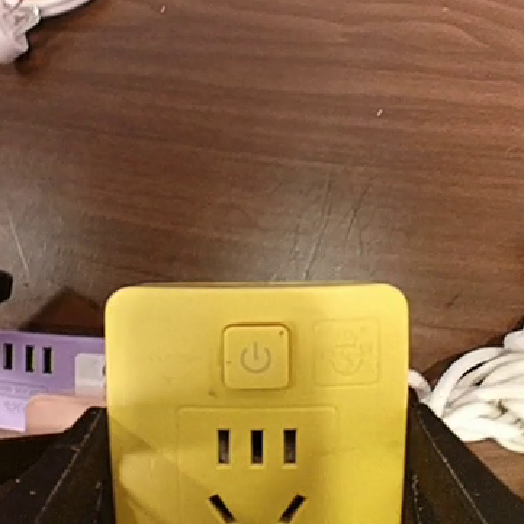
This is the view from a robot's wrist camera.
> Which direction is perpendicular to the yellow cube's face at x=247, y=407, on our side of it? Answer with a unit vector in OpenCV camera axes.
[0.01, -0.05, -1.00]
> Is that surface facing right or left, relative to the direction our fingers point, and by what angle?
left by 1°
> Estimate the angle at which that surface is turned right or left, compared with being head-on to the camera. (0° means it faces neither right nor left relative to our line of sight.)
left by 1°
